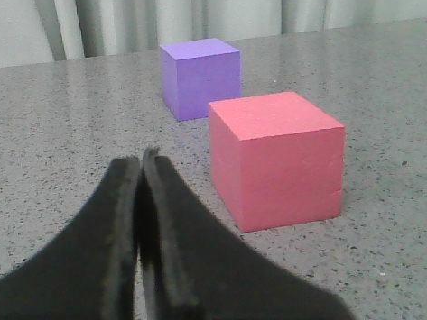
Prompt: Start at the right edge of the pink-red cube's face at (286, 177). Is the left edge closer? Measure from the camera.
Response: Yes.

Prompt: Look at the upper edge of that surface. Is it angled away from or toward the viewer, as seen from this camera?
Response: Toward.

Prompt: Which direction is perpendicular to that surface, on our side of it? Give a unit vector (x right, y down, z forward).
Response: (0.28, 0.43, -0.86)

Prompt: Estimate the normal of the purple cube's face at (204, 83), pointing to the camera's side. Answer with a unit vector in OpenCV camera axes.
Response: (0.33, 0.44, -0.83)

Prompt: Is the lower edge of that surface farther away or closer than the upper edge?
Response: Farther away.

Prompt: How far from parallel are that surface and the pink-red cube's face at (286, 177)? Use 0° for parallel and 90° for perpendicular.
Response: 4°.

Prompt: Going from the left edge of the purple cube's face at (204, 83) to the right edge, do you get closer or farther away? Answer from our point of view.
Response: Farther away.

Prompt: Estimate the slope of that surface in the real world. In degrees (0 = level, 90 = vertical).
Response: 89°.

